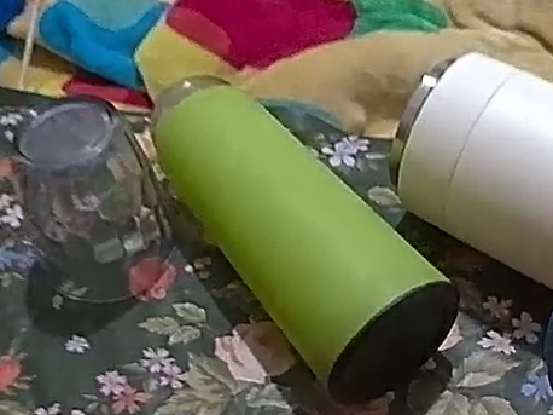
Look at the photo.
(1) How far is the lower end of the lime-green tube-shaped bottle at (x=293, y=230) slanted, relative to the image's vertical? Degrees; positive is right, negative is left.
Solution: 40
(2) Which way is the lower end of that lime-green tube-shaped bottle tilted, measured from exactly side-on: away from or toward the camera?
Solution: toward
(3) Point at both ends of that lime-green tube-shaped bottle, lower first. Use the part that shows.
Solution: (x=413, y=374) and (x=172, y=85)
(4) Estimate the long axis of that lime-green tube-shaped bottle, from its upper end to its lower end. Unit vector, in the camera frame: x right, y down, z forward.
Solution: (0.51, 0.61, -0.61)
